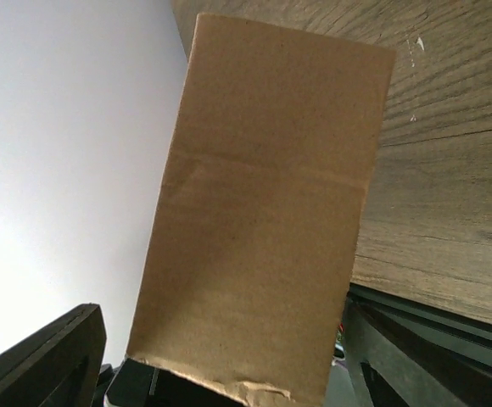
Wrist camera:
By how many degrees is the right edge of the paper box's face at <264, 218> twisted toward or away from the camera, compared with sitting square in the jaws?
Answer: toward the camera by 2°
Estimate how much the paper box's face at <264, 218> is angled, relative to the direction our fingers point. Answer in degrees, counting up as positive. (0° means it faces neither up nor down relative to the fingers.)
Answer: 22
